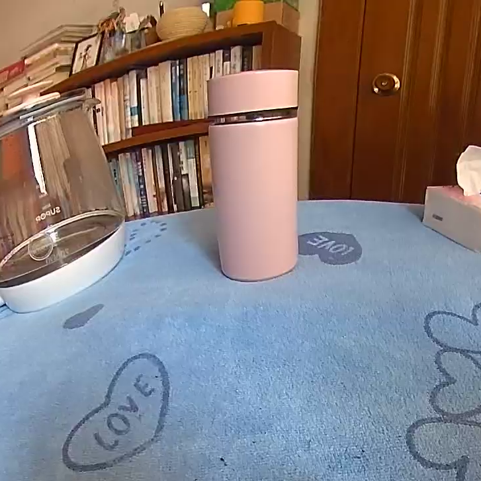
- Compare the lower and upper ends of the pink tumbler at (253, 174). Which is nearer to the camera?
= Upper
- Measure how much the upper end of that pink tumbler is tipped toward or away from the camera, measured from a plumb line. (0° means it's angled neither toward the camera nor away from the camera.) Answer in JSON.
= {"direction": "none", "degrees": 0}
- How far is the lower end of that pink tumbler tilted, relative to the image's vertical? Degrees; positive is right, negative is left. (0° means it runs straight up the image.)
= 4
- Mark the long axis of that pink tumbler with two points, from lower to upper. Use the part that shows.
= (263, 280) and (248, 70)
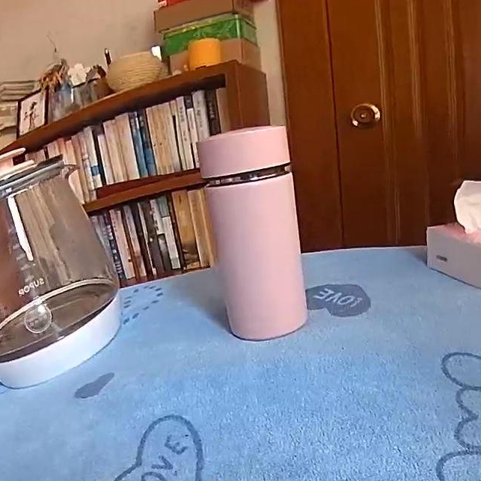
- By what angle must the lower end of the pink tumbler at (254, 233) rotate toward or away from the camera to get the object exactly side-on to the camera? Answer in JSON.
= {"turn": "toward", "degrees": 14}
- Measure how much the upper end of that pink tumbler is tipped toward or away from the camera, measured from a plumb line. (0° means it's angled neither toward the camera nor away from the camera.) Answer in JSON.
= {"direction": "toward", "degrees": 1}
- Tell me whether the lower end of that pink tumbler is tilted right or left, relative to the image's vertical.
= Right
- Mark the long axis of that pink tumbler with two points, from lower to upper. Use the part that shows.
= (271, 338) and (238, 129)
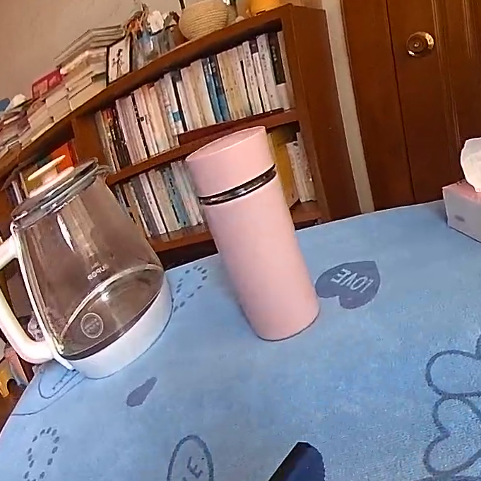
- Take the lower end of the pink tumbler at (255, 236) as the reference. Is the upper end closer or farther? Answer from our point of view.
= Closer
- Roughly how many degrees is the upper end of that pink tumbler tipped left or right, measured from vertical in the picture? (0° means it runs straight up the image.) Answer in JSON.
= {"direction": "left", "degrees": 20}
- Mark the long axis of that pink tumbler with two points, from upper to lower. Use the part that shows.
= (223, 136) and (294, 334)
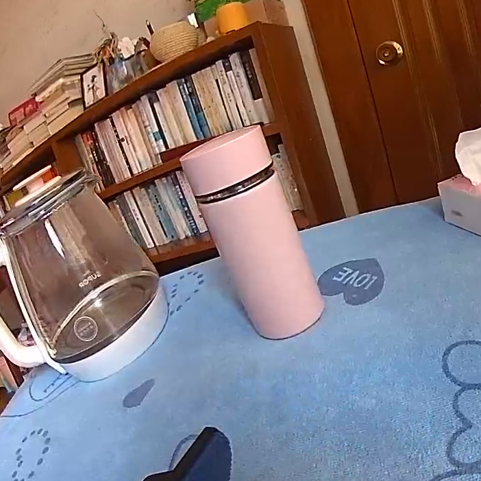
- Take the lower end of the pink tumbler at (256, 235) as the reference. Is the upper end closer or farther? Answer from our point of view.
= Closer
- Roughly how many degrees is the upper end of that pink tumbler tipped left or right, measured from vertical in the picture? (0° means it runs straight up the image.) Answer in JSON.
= {"direction": "left", "degrees": 23}
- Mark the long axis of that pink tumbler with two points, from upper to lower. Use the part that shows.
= (217, 136) and (299, 332)
